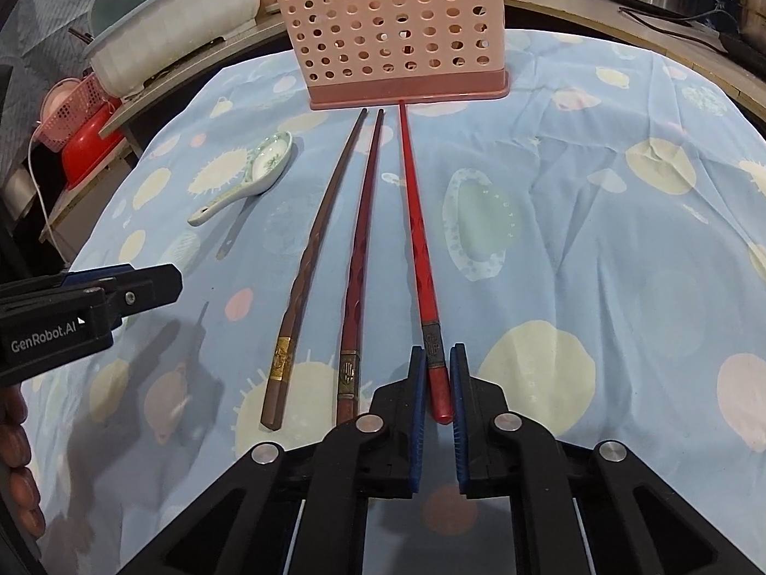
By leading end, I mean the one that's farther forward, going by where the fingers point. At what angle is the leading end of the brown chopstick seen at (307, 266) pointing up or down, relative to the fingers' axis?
40° up

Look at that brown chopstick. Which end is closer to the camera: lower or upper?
lower

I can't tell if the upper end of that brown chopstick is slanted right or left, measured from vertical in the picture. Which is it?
right

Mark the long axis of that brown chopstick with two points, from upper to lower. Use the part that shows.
(365, 108) and (270, 429)

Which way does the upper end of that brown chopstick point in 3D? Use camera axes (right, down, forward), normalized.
[0.11, -0.83, 0.54]

